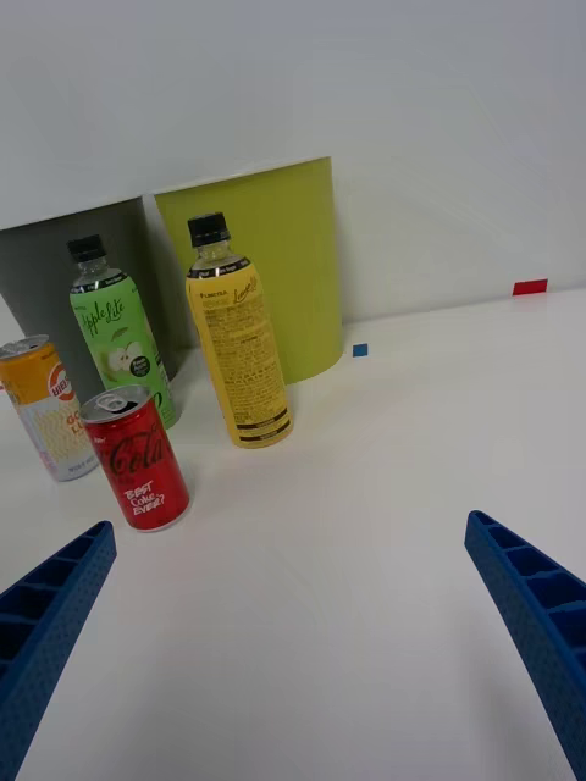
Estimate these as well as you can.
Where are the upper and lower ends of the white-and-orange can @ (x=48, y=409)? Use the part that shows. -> (x=26, y=337) and (x=71, y=479)
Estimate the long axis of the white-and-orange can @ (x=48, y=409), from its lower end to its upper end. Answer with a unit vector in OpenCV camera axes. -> [-0.11, -0.92, -0.37]
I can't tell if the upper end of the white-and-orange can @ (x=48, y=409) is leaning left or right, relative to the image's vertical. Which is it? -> Left
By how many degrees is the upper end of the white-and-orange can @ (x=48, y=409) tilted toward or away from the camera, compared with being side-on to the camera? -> 18 degrees toward the camera
